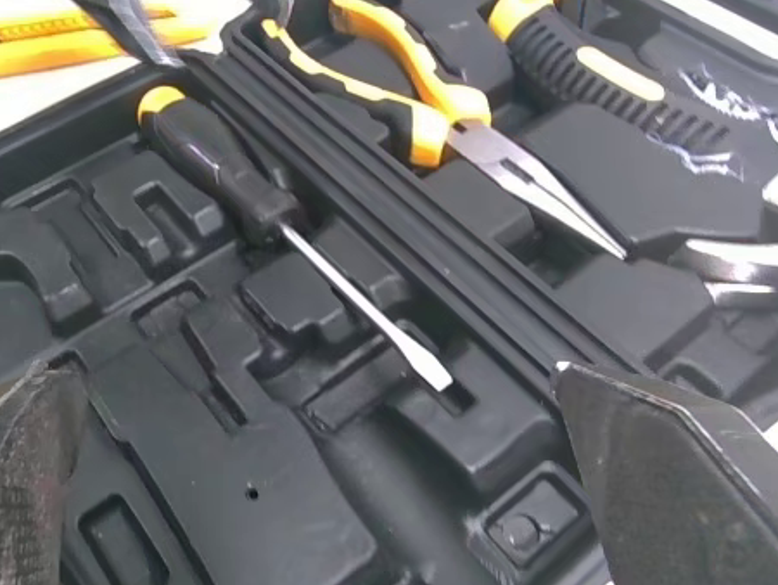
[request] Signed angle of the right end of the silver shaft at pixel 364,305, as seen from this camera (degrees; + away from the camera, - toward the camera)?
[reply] -24
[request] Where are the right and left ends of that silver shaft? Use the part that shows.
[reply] 449,386 and 281,227
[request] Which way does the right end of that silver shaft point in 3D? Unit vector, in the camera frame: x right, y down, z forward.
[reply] (0.68, 0.63, -0.38)
